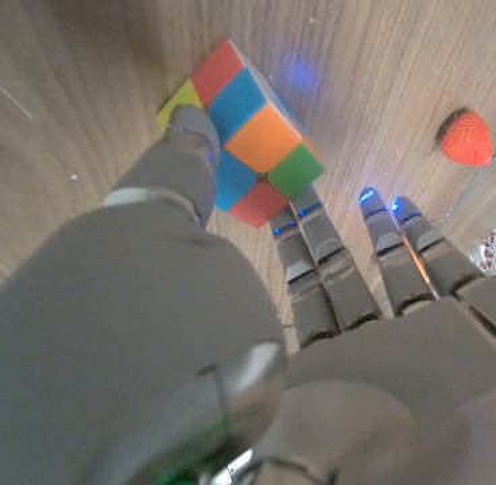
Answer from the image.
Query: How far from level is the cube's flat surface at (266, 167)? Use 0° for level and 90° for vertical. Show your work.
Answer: Normal (right, down, forward): [0.24, 0.74, -0.63]
Up: [0.32, 0.76, -0.56]
Result: 7 degrees
